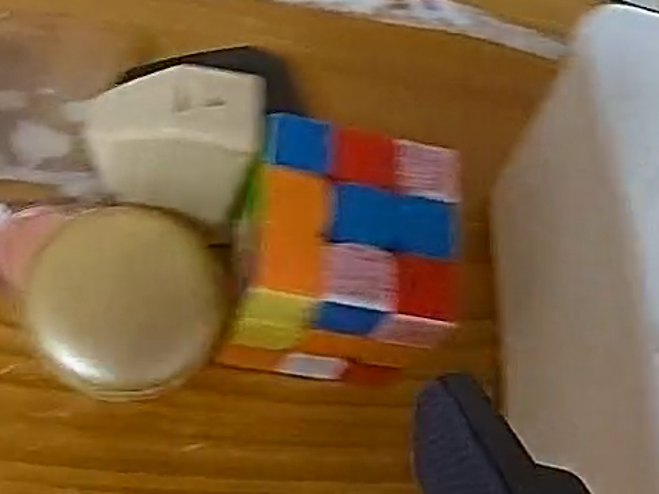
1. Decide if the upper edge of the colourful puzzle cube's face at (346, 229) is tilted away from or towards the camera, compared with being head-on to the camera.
Away.
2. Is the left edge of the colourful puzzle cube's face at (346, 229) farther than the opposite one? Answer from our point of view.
No.
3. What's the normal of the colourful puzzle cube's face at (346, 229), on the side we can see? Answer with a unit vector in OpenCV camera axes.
x=0.28, y=-0.44, z=-0.85
